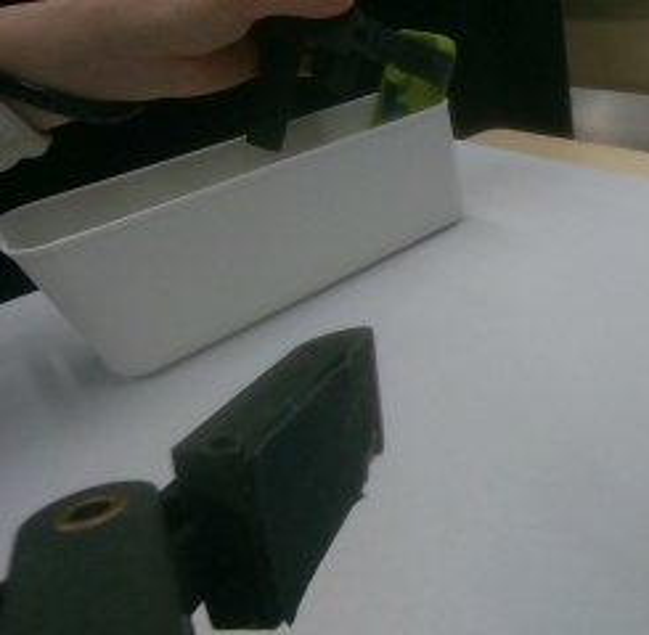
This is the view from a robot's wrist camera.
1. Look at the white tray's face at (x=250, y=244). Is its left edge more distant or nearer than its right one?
nearer
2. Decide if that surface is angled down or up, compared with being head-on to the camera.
down
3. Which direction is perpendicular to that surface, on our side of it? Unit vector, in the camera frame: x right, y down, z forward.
[0.40, 0.36, -0.84]
